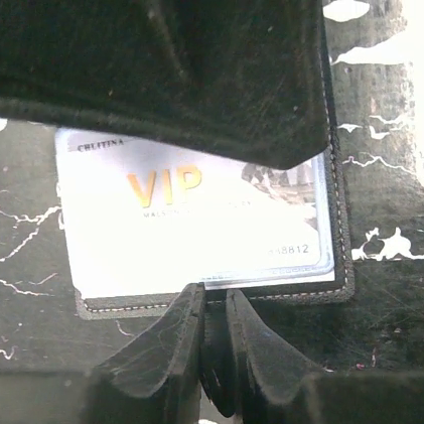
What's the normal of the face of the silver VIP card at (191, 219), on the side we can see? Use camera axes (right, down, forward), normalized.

[-0.28, 0.08, -0.96]

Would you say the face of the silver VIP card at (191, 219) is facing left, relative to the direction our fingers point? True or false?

true

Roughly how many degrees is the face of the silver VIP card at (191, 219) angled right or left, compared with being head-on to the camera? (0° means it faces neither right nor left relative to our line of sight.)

19° left

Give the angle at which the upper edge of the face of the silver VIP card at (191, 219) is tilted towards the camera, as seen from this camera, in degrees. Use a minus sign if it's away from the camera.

6

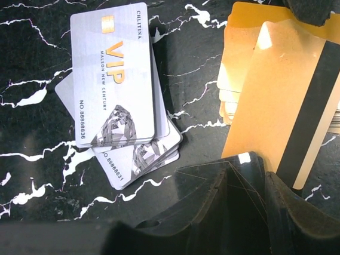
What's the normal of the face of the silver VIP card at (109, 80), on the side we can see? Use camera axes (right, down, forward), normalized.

[-0.43, -0.09, -0.90]

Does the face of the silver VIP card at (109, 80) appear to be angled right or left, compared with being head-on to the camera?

left

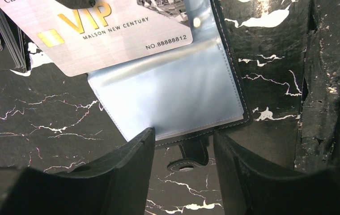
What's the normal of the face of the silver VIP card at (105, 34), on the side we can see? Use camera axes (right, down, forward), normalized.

[0.02, 0.76, -0.66]

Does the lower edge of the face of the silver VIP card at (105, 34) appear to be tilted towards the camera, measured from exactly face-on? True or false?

false

